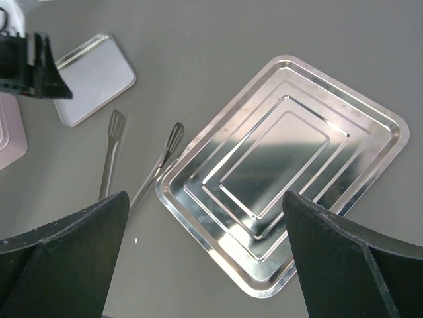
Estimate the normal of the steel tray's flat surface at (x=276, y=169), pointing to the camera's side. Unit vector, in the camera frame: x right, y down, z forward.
(-0.23, -0.33, -0.92)

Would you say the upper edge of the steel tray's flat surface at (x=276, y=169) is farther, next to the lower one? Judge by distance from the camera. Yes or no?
Yes.

